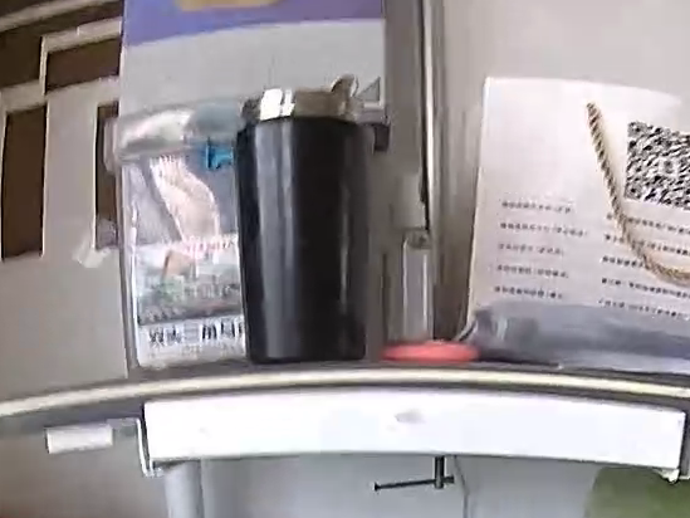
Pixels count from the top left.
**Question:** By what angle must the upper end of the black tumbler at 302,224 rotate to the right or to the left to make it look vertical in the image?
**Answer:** Turn it right by 5 deg

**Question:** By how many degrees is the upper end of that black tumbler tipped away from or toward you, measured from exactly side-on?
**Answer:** Away by 8 deg

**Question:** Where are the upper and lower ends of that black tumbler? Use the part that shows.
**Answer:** 291,88 and 313,363

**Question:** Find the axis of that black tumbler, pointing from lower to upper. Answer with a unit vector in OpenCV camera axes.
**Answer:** [-0.08, -0.99, 0.08]

